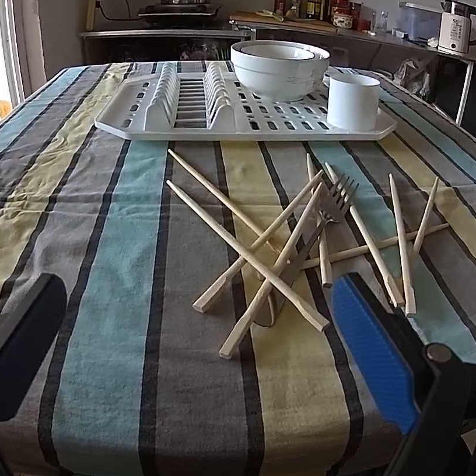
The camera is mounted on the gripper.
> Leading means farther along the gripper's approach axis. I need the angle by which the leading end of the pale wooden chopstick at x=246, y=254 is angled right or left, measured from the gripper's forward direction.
29 degrees left
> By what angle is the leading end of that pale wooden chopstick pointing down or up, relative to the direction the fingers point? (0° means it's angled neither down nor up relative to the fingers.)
10 degrees up
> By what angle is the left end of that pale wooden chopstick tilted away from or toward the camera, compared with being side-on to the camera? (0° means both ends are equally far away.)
42 degrees away from the camera
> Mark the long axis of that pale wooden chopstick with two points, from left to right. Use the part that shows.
x=167, y=181 and x=326, y=326
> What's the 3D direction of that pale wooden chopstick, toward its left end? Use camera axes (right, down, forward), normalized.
(-0.57, -0.51, 0.65)
